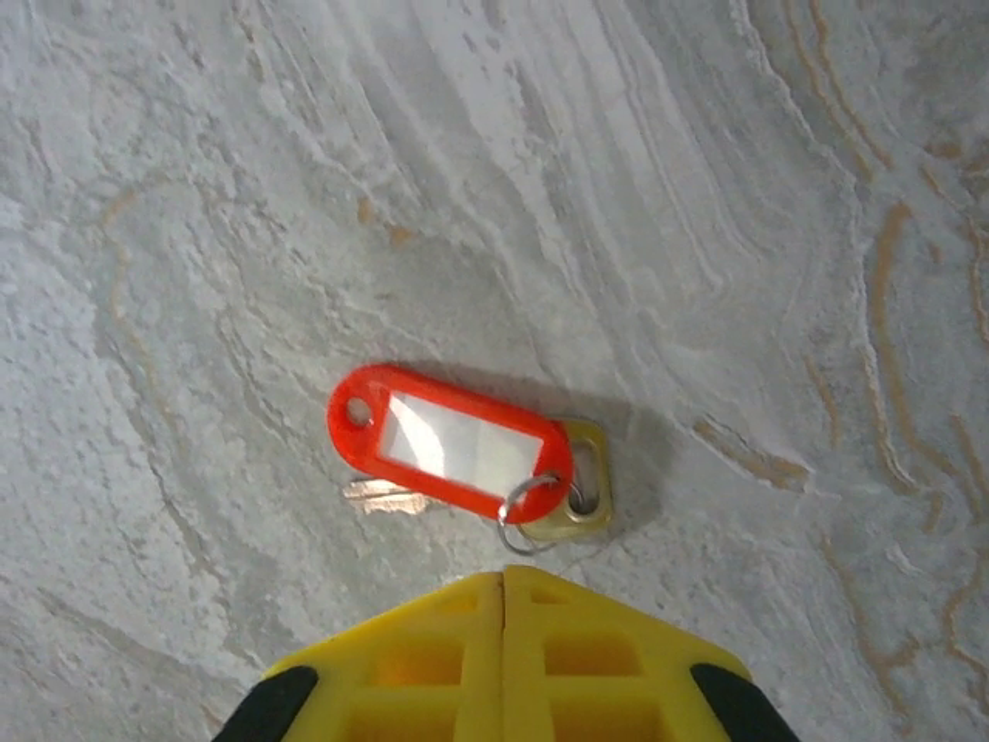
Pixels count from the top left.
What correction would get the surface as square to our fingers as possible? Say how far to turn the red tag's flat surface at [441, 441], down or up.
turn it down by 15°

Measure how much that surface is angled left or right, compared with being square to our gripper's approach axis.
left by 4°

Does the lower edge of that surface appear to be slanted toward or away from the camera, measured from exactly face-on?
away

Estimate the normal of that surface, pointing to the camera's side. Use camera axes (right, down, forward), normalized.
x=-0.07, y=0.17, z=-0.98

